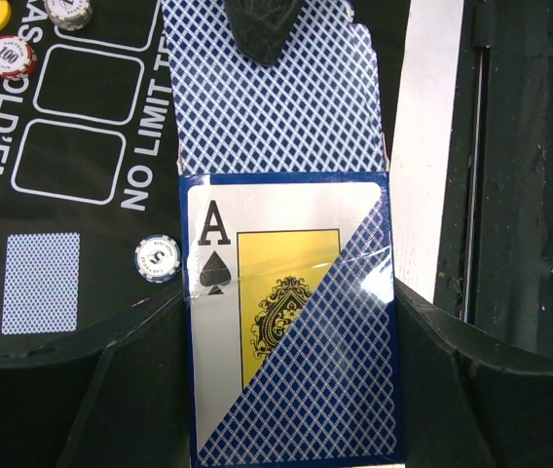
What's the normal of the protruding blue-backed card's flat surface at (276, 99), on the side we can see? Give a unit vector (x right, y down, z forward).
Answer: (0.05, -0.13, -0.99)
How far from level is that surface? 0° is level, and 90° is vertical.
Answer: 4°
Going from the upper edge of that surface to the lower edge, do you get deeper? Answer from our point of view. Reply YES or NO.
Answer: NO
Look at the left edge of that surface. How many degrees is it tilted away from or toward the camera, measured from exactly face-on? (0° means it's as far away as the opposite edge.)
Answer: Toward the camera by 3°
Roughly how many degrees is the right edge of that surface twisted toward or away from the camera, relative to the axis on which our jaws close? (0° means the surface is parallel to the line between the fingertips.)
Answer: Away from the camera by 8°
